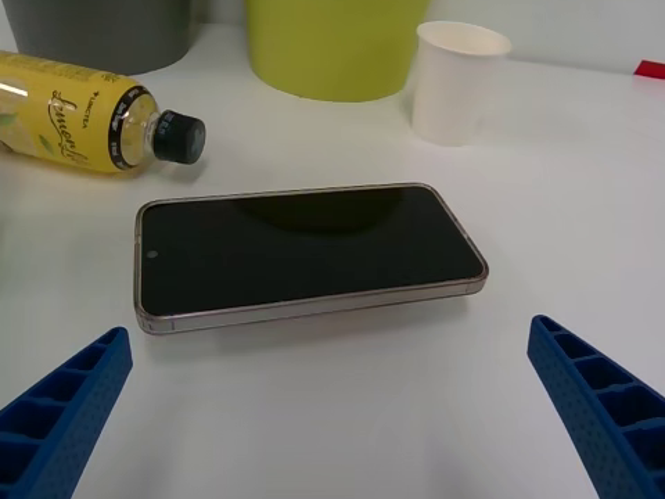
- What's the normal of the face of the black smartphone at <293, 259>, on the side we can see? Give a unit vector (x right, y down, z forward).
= [0.11, -0.75, -0.65]
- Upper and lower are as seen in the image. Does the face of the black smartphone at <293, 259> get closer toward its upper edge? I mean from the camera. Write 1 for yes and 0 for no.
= 0
